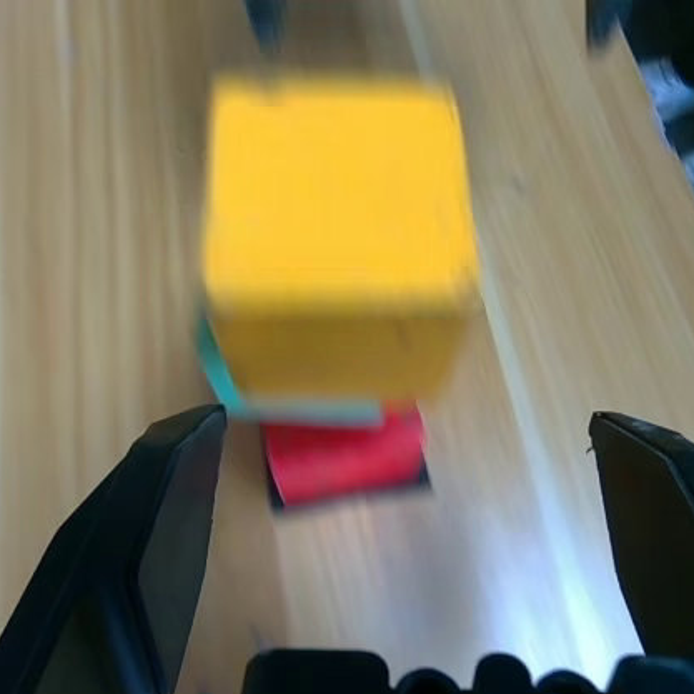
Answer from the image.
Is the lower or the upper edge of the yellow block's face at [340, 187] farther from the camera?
upper
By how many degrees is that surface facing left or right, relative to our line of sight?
2 degrees left
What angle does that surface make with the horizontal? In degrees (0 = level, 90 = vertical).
3 degrees
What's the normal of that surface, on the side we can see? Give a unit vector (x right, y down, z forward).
[-0.02, -0.43, -0.90]
